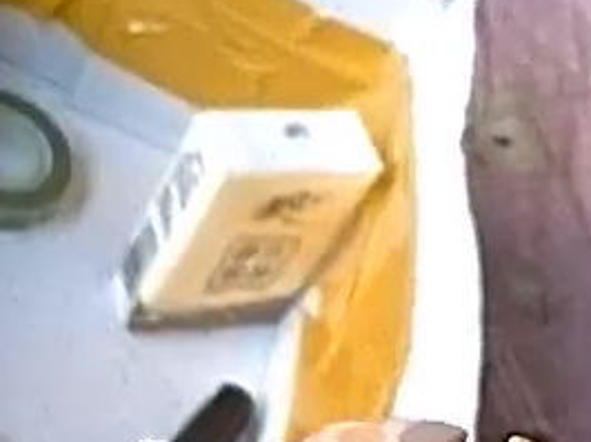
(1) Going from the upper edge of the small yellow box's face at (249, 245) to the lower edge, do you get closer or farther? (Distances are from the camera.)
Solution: farther
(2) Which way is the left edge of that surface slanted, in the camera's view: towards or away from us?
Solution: towards
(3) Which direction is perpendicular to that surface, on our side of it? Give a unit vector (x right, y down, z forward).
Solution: (0.34, 0.76, -0.56)
